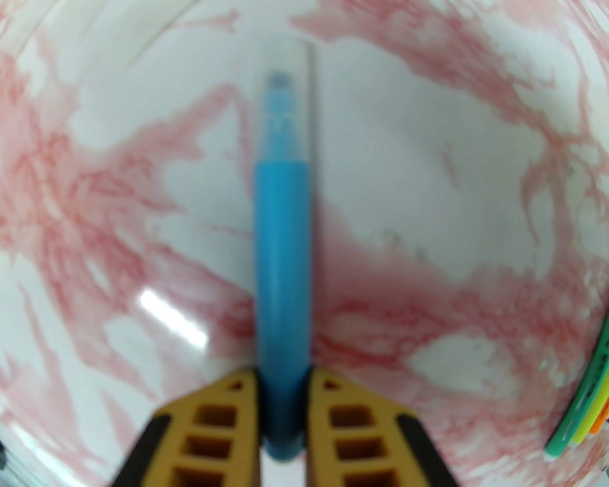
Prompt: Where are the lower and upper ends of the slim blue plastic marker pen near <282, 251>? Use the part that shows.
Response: <281, 460> and <283, 38>

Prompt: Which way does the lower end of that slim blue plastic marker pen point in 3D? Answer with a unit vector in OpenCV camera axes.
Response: (0.00, 1.00, -0.01)

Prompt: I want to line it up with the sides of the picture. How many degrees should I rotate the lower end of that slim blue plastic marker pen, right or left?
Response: 0°

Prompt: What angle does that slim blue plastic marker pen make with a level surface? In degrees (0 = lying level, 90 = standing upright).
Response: 7°

